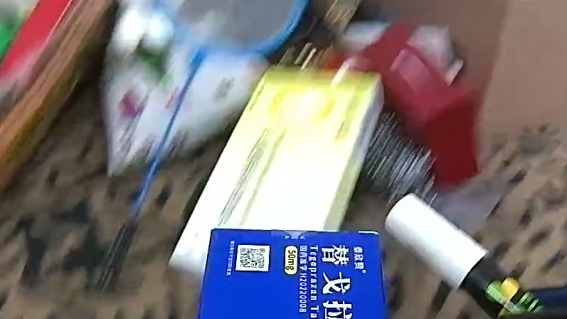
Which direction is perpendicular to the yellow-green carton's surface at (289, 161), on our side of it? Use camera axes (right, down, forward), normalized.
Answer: (-0.23, -0.60, -0.76)
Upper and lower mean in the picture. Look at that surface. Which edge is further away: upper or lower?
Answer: upper
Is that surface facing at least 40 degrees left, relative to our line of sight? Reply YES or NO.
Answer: NO
